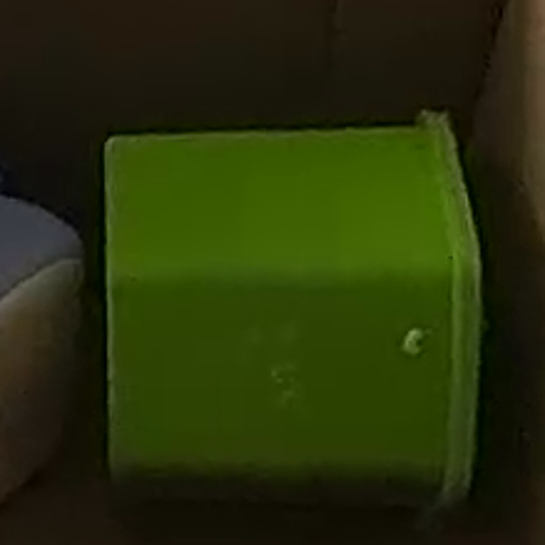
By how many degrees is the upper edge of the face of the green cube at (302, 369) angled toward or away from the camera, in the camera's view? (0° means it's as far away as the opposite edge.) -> 20° toward.
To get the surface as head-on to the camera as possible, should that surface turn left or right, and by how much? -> Turn it 2° left.
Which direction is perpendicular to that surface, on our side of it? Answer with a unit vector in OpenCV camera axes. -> [0.02, 0.29, -0.96]
